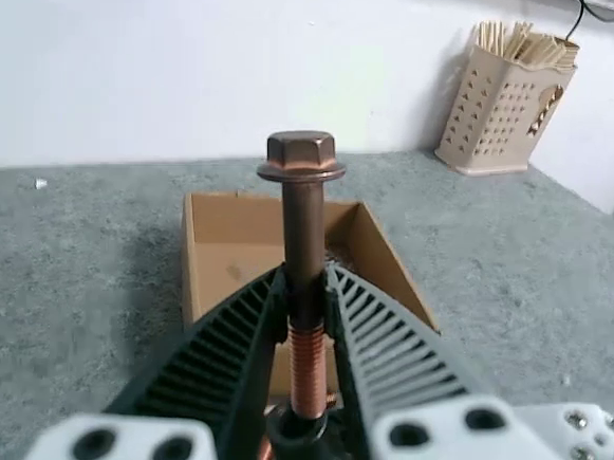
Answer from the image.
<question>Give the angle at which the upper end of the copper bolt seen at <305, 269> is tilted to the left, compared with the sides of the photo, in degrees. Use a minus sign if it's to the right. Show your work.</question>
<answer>Ends: upper <303, 131>; lower <307, 418>
Result: 1</answer>
